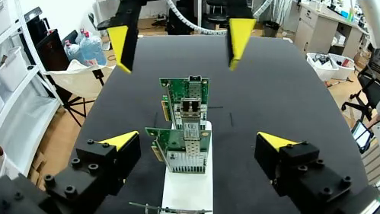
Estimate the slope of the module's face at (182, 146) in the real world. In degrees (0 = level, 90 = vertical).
85°
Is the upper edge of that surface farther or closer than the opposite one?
closer
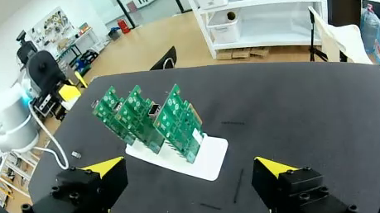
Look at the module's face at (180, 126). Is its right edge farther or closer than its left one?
farther
